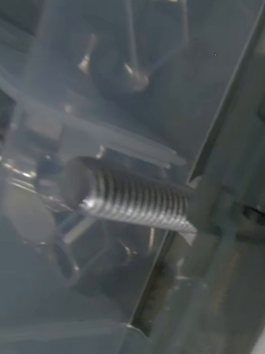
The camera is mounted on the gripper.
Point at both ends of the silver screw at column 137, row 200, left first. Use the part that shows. column 62, row 180 and column 198, row 217
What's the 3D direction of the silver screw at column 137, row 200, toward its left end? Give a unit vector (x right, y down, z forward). x=-0.83, y=-0.22, z=-0.51
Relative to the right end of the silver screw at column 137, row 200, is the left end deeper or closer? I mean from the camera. Closer
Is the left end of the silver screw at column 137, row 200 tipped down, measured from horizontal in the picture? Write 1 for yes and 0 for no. 0
